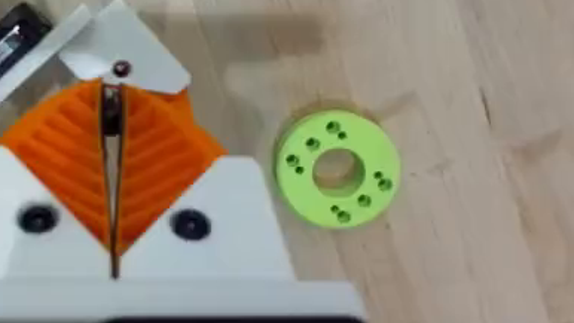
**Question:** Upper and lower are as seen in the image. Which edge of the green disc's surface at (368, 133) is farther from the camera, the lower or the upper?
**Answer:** Lower.

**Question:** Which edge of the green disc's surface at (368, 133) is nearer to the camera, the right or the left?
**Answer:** Left.

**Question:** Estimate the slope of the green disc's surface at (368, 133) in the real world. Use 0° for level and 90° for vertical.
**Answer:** 3 degrees.

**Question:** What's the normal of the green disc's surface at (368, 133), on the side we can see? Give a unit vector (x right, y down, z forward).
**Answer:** x=0.17, y=0.27, z=-0.95

